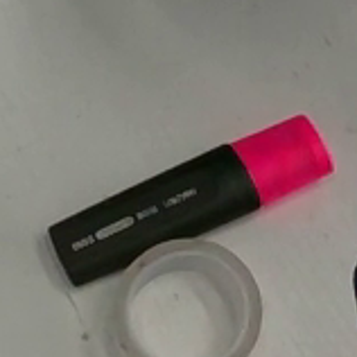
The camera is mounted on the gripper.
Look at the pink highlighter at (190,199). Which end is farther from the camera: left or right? the right end
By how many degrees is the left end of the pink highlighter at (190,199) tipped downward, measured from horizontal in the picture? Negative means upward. 24
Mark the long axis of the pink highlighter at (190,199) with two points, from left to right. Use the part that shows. (59,257) and (323,141)
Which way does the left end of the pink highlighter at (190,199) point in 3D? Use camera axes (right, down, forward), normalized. [-0.89, 0.39, -0.23]
